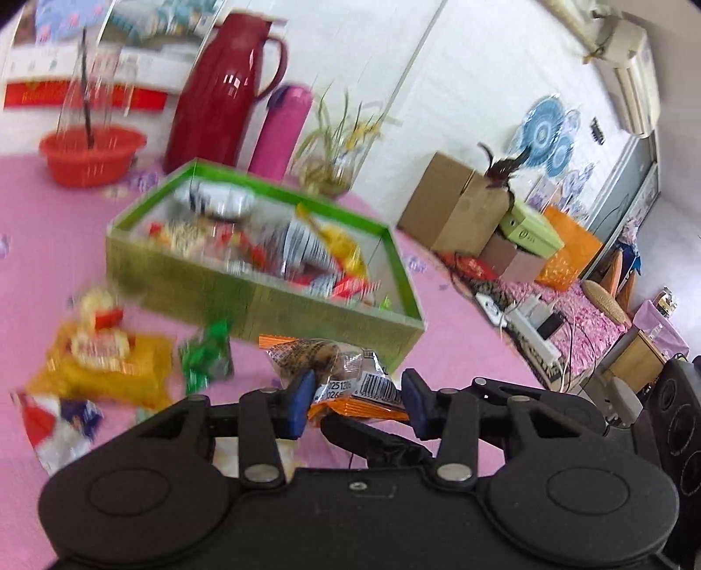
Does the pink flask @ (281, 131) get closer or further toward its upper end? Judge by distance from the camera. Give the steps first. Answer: Ends: upper (299, 84); lower (264, 179)
Axis, lower to upper (right, down, forward): [0.37, -0.78, -0.50]
Result: closer
